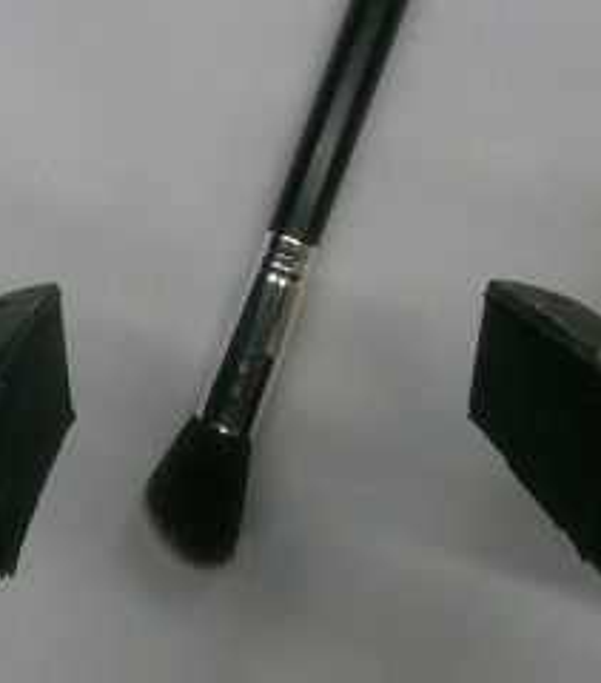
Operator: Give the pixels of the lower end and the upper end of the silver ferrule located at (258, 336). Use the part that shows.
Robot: (222, 431) and (294, 239)
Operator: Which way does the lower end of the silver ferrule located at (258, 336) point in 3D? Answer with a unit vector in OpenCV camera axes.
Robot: (-0.36, 0.93, 0.06)
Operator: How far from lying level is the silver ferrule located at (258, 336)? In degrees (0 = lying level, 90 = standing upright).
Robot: 5 degrees.
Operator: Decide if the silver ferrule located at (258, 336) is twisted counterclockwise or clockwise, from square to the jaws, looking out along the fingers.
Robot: Clockwise.
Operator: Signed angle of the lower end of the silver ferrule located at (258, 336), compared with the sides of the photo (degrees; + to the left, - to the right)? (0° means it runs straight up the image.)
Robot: 21
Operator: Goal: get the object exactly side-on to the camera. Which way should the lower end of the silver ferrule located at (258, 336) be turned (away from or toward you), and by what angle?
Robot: Turn it toward me by 4 degrees.
